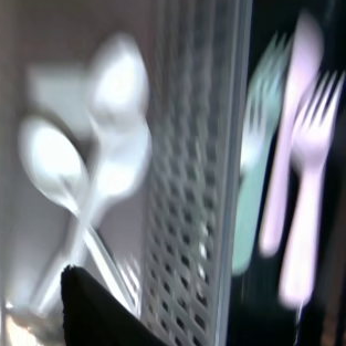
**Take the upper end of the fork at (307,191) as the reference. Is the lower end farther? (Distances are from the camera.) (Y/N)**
Y

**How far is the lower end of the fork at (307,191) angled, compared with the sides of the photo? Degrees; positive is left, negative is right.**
5

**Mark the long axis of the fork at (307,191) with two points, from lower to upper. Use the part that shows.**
(297,309) and (318,73)

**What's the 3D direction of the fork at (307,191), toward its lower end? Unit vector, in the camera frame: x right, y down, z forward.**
[-0.05, 0.99, 0.13]

